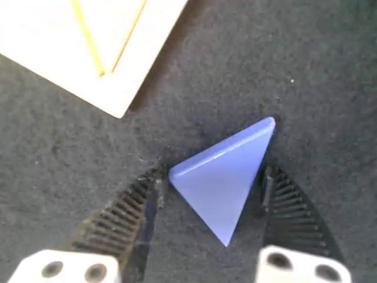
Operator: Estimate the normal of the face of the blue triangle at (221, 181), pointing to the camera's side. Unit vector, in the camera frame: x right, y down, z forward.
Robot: [-0.06, 0.47, -0.88]
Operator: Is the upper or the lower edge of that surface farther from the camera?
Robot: The lower edge
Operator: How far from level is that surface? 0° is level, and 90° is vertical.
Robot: 2°
